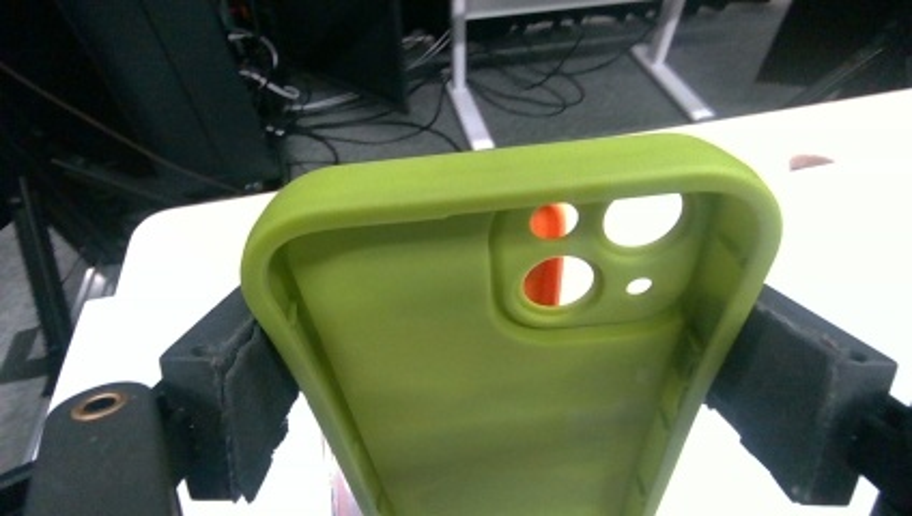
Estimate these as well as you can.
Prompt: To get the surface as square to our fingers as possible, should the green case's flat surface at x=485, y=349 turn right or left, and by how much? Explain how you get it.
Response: Normal (right, down, forward): (0.05, 0.54, -0.84)
Fingers: (0.00, -0.30, 0.95)
Result: turn it left by 3°

